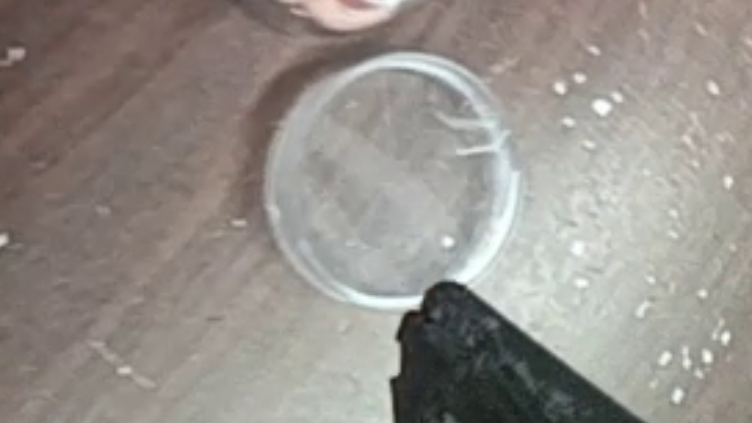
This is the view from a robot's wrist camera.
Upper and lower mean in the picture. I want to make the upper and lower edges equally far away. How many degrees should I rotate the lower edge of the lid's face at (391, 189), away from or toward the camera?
turn it 1 degree away from the camera
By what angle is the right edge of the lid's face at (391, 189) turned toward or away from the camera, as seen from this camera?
21 degrees away from the camera
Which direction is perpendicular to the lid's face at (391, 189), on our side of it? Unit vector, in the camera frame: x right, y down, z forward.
[0.35, 0.00, -0.94]
